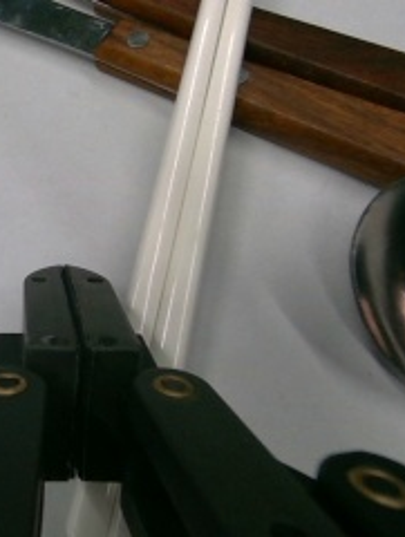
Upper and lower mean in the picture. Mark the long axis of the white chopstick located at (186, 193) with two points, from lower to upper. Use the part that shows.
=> (149, 361) and (227, 0)
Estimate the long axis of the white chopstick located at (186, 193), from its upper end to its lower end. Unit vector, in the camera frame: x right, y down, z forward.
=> [-0.18, 0.95, -0.25]
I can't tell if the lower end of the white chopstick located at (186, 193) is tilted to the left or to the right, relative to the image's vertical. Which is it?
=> Left
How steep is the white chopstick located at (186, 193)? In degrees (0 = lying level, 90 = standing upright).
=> 10 degrees
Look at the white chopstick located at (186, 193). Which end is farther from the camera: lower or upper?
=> Upper
